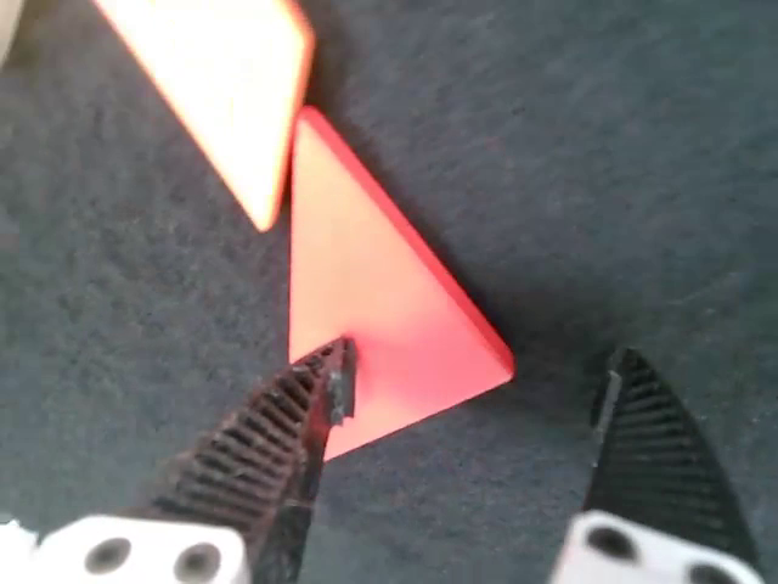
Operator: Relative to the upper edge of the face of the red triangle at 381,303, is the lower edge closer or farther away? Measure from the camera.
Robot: farther away
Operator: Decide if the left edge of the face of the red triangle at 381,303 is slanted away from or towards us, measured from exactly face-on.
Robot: away
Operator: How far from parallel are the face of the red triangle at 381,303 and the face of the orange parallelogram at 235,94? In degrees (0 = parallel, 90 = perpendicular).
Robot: 1°
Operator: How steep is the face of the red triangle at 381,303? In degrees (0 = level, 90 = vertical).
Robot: 5°
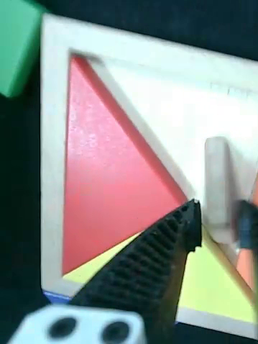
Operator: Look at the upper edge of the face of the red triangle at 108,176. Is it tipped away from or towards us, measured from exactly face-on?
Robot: towards
